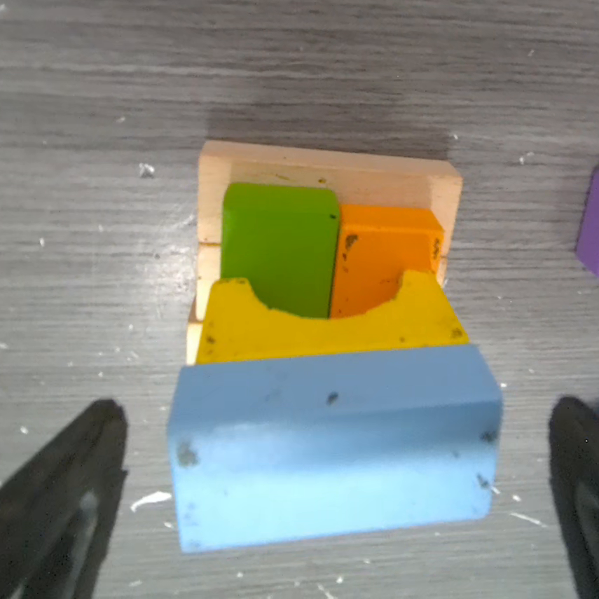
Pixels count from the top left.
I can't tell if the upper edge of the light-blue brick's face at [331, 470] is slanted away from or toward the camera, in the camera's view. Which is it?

toward

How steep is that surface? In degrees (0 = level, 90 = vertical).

1 degree

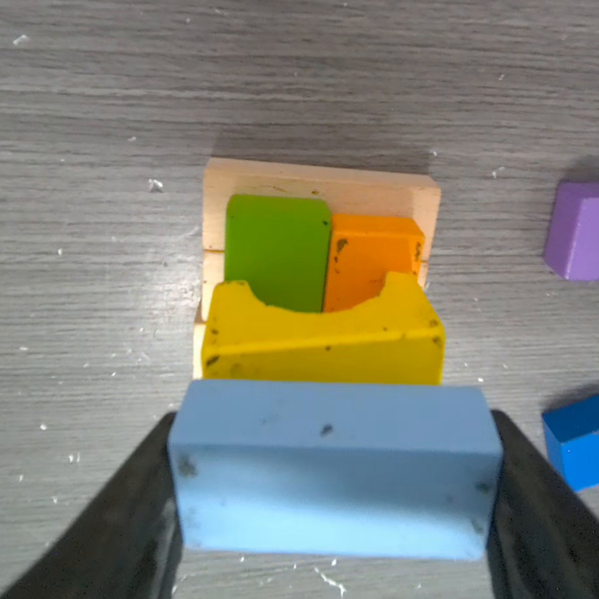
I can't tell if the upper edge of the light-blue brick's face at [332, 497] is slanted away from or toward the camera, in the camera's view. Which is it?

toward

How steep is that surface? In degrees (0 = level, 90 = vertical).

9 degrees

